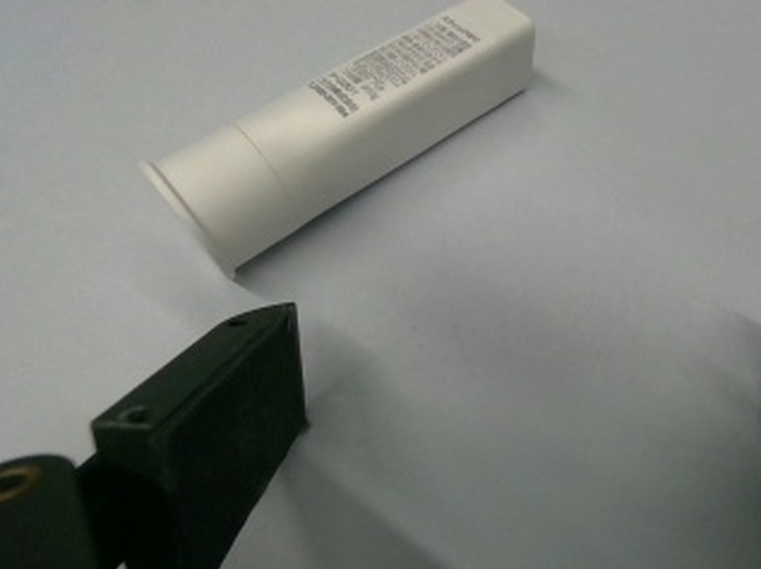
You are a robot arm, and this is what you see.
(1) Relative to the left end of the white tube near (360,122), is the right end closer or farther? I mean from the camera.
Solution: Farther.
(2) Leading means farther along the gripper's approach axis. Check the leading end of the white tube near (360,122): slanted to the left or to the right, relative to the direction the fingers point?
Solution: Right.
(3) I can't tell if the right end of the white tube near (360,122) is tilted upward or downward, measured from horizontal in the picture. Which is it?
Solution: Up.
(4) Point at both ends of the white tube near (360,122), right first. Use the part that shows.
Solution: (531,23) and (186,225)
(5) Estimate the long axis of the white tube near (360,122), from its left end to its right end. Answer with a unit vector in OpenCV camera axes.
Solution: [0.78, -0.58, 0.21]
